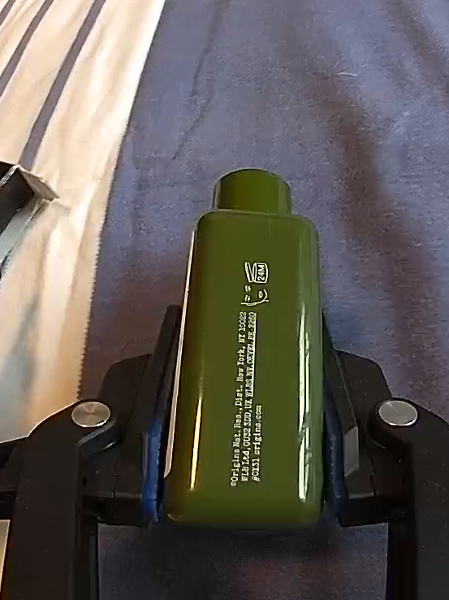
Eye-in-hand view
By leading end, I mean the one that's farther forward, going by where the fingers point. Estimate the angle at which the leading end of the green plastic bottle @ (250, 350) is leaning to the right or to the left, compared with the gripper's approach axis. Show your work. Ends: upper (255, 169); lower (243, 528)
Axis, lower to upper (right, down, forward): x=0.06, y=-0.85, z=0.52
Fingers: x=0.02, y=-0.44, z=0.90
Result: 3° right
